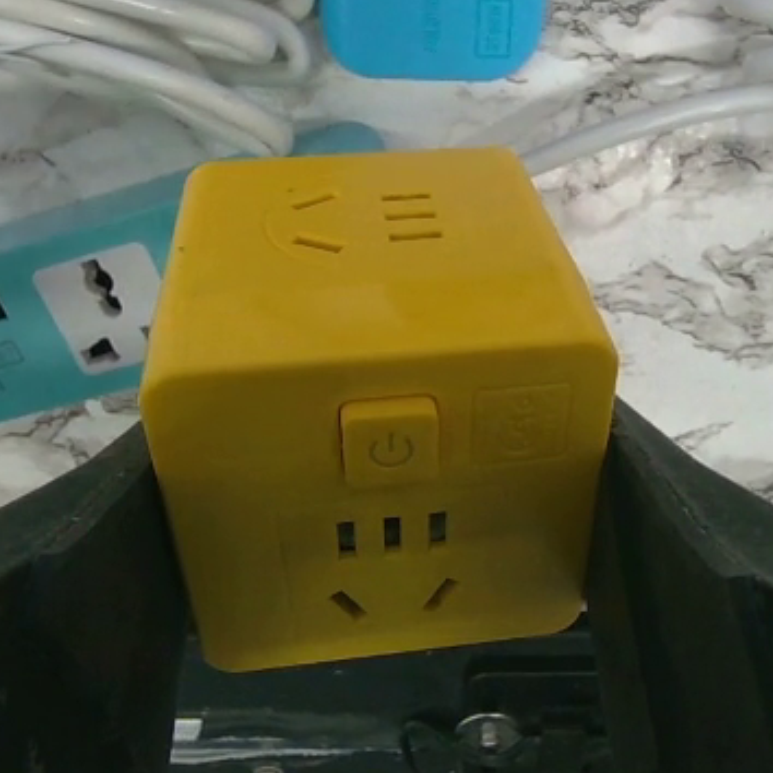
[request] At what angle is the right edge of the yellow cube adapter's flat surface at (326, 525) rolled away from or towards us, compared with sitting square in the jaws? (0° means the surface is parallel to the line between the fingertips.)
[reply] 9 degrees away.
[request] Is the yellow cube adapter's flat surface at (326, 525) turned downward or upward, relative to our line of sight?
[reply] Down.
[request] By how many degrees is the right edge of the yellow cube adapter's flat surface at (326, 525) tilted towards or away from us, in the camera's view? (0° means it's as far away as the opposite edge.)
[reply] 5 degrees away.
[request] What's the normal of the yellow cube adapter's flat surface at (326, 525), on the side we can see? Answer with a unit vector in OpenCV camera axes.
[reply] (0.11, 0.59, -0.80)
